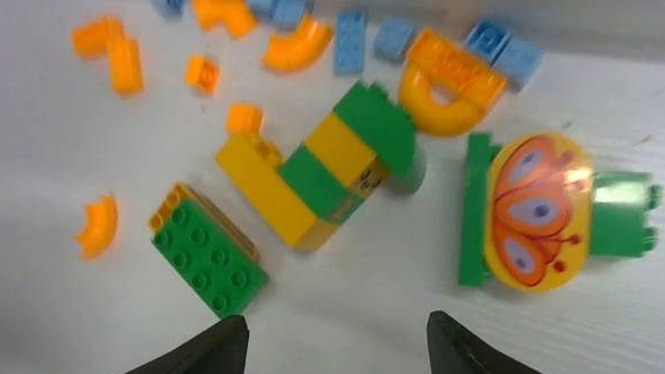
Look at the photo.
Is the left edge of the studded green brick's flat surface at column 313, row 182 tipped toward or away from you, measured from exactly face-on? away from me
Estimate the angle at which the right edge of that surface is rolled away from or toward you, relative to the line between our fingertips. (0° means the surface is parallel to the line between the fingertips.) toward me by 18 degrees
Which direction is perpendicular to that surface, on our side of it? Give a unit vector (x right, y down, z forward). [-0.35, -0.19, -0.92]
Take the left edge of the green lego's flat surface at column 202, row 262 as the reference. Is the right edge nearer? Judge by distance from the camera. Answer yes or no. yes
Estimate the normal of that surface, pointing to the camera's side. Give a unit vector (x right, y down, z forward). [-0.31, -0.23, -0.92]
